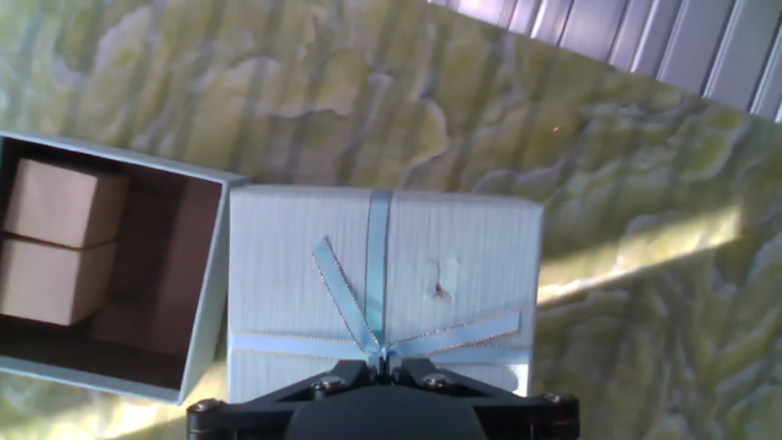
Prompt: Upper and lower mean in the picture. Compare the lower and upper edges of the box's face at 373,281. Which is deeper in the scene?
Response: Lower.

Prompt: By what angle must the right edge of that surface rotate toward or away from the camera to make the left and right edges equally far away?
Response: Turn it away from the camera by 3 degrees.

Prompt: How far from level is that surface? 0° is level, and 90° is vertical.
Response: 4 degrees.

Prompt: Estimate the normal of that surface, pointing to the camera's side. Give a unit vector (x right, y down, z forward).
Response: x=-0.02, y=0.10, z=-0.99

